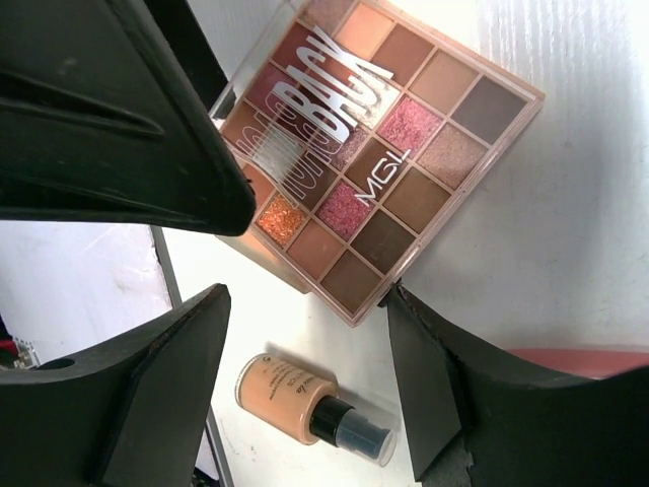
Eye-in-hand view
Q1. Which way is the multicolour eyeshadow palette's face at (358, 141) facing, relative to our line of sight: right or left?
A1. left

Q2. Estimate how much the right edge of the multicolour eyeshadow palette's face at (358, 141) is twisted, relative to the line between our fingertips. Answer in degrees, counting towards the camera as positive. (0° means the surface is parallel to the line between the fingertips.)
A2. 21

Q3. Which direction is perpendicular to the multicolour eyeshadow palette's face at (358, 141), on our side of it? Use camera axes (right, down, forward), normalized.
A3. [-0.36, -0.02, -0.93]

